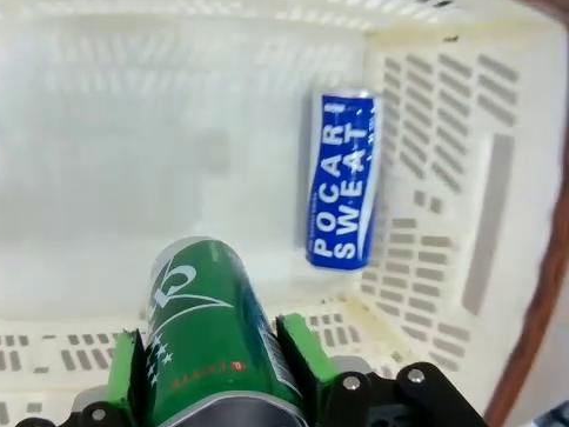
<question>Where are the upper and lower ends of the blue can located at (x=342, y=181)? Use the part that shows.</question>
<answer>(x=347, y=92) and (x=333, y=269)</answer>
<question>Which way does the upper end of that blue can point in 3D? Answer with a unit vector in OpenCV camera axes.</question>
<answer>[0.06, -0.96, -0.28]</answer>
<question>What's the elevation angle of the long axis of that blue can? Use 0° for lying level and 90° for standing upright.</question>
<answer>1 deg</answer>
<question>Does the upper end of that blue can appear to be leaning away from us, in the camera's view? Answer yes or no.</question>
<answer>no</answer>
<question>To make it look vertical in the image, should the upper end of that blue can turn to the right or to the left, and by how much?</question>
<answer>turn it 5 deg left</answer>
